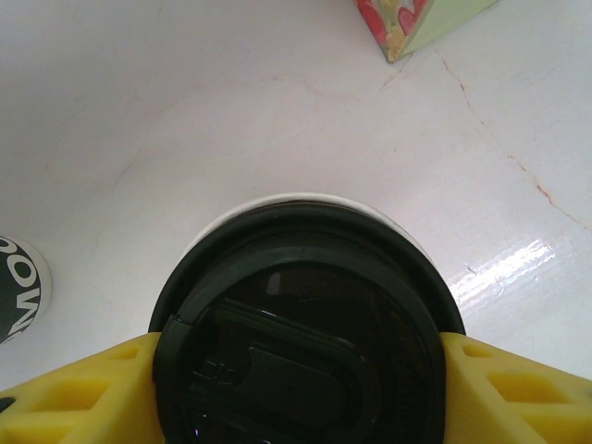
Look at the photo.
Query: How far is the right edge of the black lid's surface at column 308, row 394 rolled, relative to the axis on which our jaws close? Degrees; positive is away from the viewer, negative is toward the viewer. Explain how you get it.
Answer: Normal (right, down, forward): [-0.02, 0.01, -1.00]
Line between the fingertips: [1.00, -0.02, -0.02]
Result: 0
